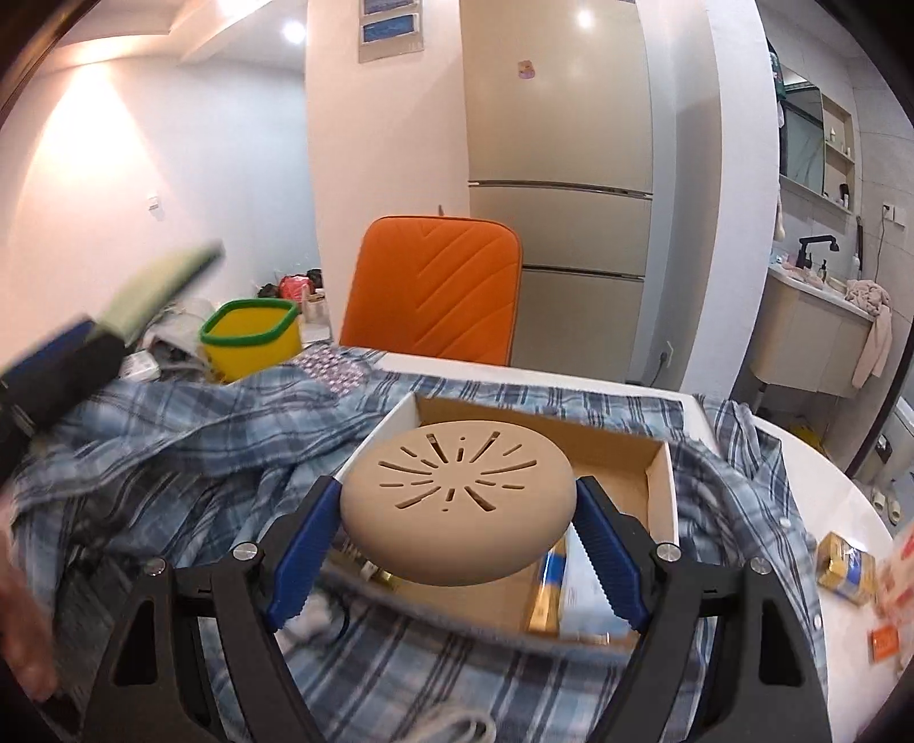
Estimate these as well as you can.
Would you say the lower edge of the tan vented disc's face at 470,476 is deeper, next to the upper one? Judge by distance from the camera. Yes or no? No
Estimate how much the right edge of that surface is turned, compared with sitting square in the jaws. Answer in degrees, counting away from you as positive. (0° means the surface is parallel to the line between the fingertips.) -4
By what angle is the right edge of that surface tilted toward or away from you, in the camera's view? 4 deg toward me
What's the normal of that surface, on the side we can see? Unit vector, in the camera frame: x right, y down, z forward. [-0.07, -0.91, -0.40]
